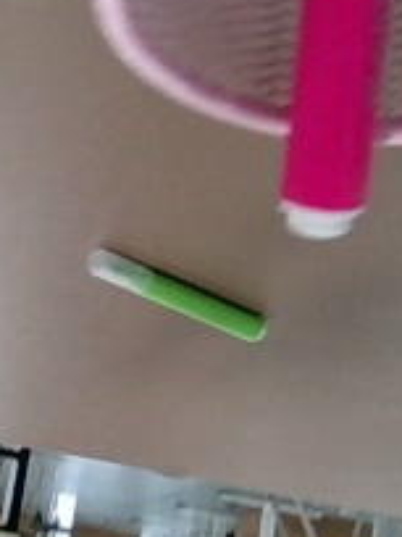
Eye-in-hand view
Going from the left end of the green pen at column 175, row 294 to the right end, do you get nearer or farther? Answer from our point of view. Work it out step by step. Ends: right column 265, row 332; left column 89, row 257
Axis, left to right (right, down, forward): [0.72, 0.33, 0.61]
Result: farther
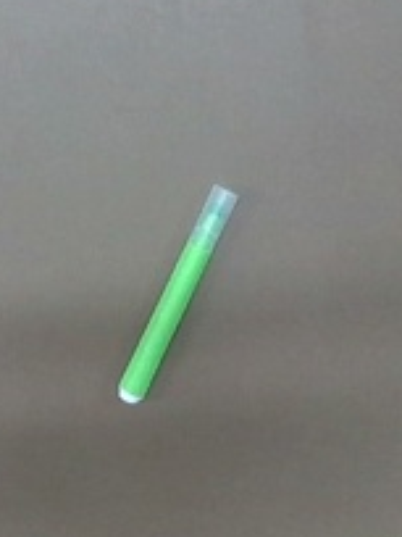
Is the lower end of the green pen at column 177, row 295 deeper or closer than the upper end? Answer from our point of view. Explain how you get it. Ends: lower column 126, row 402; upper column 227, row 189
Axis, upper to lower (right, down, forward): [-0.43, 0.89, 0.14]
Result: deeper
